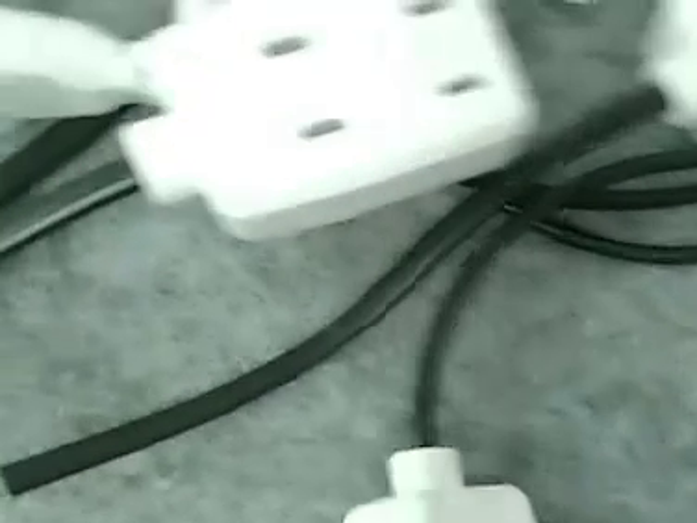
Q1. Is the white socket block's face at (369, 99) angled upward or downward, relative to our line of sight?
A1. upward

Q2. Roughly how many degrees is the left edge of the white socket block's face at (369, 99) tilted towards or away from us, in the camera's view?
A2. towards us by 3°

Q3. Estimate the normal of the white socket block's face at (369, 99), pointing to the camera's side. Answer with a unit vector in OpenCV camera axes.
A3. (0.01, -0.20, -0.98)

